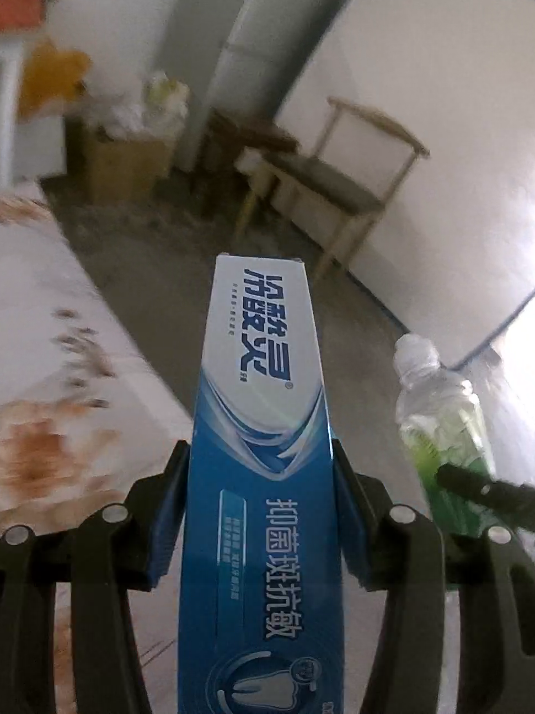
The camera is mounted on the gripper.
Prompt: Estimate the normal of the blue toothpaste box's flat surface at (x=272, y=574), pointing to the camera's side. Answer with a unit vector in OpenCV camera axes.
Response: [0.10, -0.70, -0.70]

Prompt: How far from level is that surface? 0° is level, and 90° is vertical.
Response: 17 degrees

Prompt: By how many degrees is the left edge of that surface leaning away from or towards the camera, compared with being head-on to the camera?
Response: towards by 7 degrees

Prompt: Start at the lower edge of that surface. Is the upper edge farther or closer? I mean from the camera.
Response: farther

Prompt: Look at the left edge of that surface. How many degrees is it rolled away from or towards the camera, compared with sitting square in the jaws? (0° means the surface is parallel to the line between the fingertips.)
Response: towards by 3 degrees

